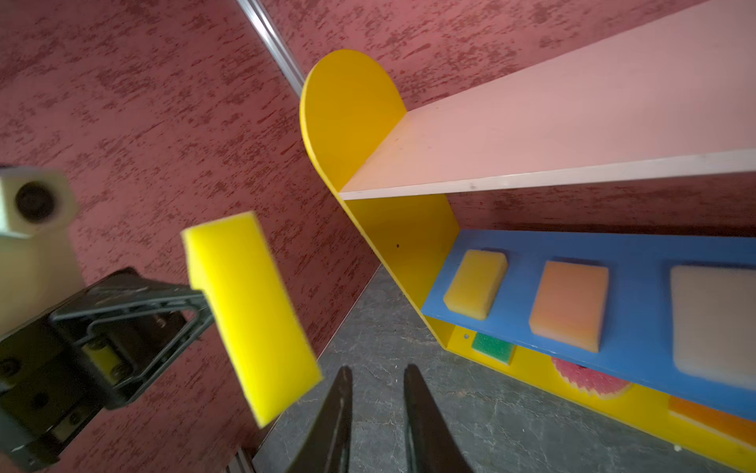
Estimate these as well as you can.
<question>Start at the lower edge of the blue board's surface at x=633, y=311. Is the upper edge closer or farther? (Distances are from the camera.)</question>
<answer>Farther.</answer>
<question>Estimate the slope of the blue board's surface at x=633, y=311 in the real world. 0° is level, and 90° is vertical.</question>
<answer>1 degree.</answer>
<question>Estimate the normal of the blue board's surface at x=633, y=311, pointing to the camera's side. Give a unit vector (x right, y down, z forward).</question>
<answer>[-0.51, -0.69, -0.52]</answer>
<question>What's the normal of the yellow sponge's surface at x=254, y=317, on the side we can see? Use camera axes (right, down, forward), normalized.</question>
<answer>[0.49, -0.28, -0.83]</answer>
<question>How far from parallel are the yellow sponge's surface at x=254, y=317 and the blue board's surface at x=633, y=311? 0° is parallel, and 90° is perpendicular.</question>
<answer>68 degrees.</answer>
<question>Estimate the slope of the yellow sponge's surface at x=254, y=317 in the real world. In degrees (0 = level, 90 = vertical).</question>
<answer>67 degrees.</answer>
